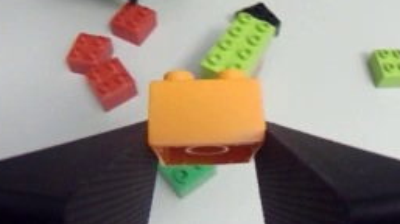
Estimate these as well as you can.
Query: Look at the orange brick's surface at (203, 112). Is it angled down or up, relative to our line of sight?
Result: Up.
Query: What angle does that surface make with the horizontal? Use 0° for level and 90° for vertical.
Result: 9 deg.
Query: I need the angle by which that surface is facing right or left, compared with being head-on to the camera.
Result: 1 deg left.
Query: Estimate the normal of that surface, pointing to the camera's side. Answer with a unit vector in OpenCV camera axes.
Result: x=-0.03, y=-0.37, z=-0.93
